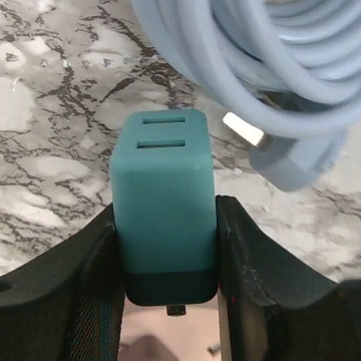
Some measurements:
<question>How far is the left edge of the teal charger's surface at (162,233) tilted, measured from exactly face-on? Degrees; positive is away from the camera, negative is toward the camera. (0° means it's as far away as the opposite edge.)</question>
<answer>3</answer>
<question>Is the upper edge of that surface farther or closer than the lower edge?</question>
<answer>Closer.</answer>
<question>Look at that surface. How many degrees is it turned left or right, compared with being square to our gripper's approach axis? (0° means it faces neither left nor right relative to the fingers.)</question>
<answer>0°.</answer>
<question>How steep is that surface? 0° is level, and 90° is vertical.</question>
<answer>8°.</answer>
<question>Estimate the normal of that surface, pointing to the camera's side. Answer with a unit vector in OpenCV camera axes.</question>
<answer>x=-0.02, y=0.43, z=-0.90</answer>
